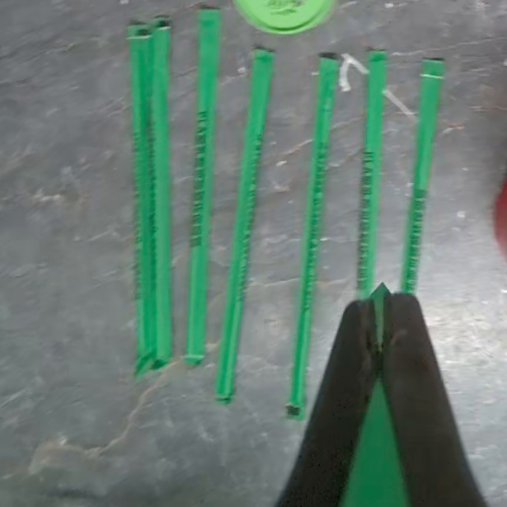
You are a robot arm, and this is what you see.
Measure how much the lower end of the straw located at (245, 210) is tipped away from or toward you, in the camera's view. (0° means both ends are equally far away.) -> 18 degrees away.
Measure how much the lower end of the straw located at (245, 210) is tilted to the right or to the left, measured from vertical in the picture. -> 7 degrees left.
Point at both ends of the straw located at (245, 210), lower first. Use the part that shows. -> (223, 403) and (264, 49)
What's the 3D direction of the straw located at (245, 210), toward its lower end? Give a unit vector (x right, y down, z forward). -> (-0.08, 0.93, 0.35)
